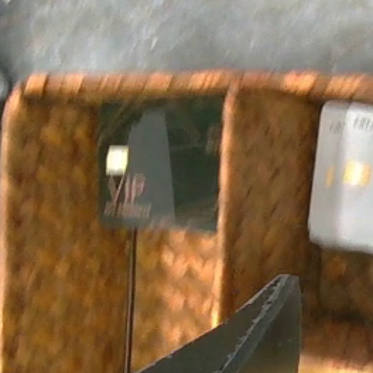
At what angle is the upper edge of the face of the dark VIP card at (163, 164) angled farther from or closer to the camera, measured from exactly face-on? 3° farther from the camera
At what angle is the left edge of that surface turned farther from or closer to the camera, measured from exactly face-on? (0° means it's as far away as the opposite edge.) 41° farther from the camera
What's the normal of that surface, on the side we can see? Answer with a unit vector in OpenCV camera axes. [-0.63, -0.01, -0.78]
